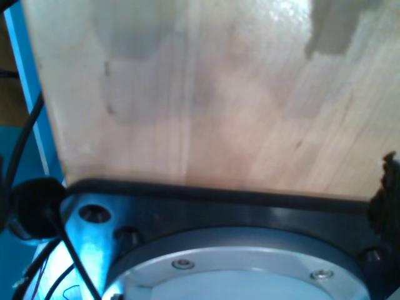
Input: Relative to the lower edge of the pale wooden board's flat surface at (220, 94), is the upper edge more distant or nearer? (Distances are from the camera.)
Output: Nearer
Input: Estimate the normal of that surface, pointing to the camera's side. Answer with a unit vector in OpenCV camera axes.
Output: [-0.03, 0.68, -0.73]
